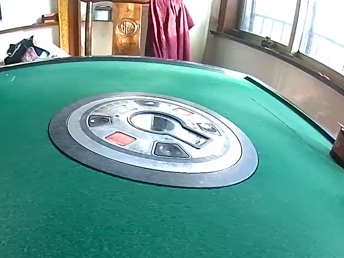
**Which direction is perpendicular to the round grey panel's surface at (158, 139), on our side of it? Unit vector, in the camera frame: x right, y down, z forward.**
[0.18, -0.89, -0.41]

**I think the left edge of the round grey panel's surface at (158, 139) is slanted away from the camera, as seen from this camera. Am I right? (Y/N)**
N

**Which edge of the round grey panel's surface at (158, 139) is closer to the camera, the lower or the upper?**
The lower edge

